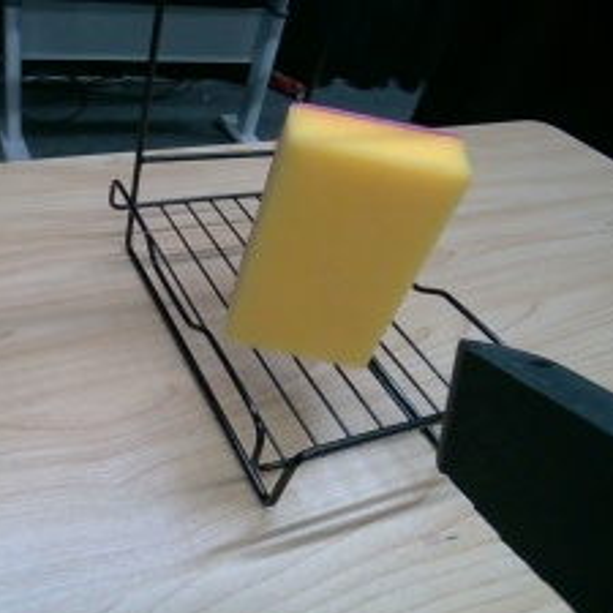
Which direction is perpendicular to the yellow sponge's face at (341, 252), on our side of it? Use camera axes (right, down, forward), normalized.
x=0.04, y=0.65, z=-0.76
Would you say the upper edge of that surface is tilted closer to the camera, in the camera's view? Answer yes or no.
yes
